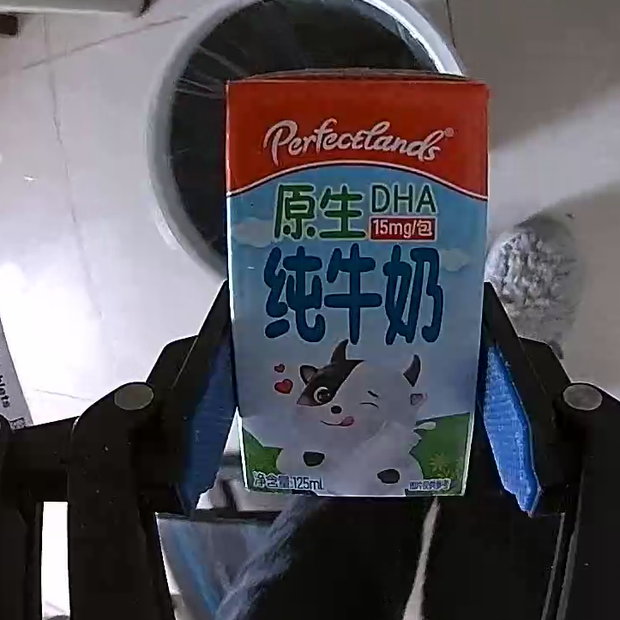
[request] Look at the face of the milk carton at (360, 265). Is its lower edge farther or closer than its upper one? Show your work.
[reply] Normal (right, down, forward): x=-0.09, y=0.25, z=-0.96
Result: Farther
